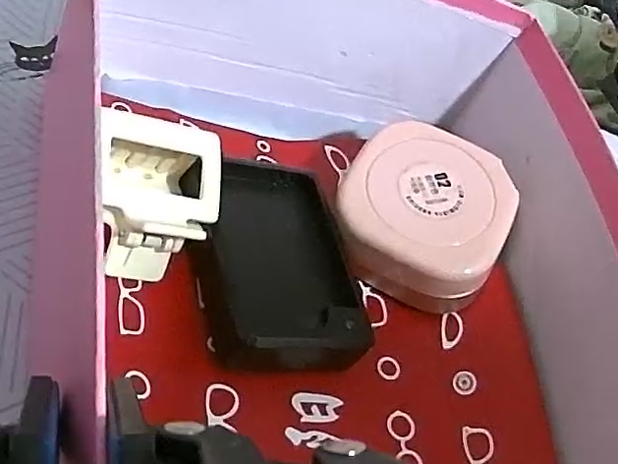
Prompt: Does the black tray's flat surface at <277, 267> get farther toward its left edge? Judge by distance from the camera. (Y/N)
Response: N

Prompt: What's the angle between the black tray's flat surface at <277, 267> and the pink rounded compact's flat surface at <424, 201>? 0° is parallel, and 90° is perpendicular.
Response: 21 deg

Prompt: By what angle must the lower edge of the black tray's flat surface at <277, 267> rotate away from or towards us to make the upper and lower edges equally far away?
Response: Turn it 38 deg away from us

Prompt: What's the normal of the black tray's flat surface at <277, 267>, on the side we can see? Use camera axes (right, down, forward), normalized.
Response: [0.42, -0.60, -0.68]

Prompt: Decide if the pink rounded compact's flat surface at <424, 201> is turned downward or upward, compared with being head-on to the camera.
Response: Up

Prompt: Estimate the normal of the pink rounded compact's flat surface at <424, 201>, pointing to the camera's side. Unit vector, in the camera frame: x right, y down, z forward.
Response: [0.10, -0.52, -0.85]

